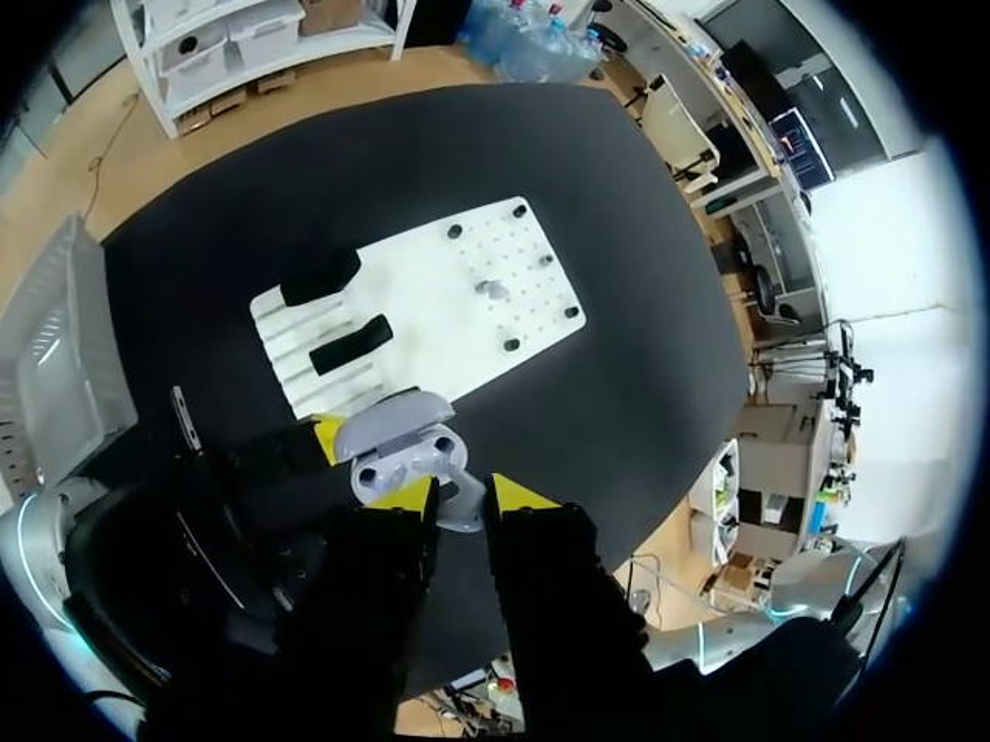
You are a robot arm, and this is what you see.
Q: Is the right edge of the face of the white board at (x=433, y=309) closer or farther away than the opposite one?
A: farther away
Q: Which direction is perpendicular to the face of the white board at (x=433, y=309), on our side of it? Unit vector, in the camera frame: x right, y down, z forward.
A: (0.39, -0.04, -0.92)
